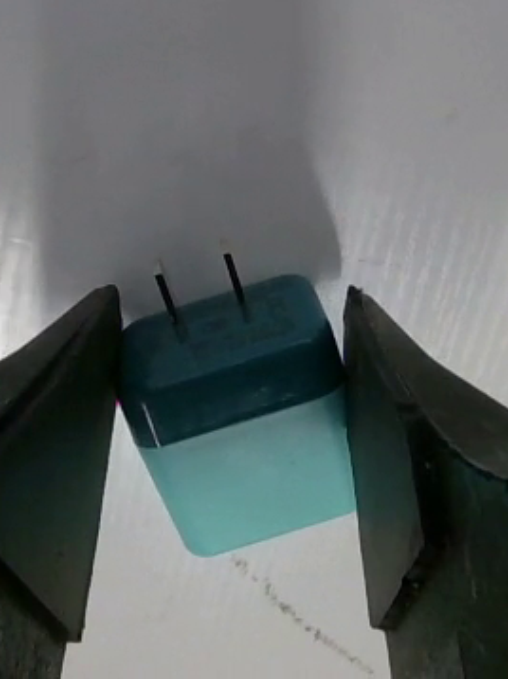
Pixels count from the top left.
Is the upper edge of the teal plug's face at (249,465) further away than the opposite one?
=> nope
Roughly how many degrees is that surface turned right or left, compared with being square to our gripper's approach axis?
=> 11 degrees right
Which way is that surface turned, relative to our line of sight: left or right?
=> right
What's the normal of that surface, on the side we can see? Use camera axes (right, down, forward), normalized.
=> (0.17, 0.57, -0.80)
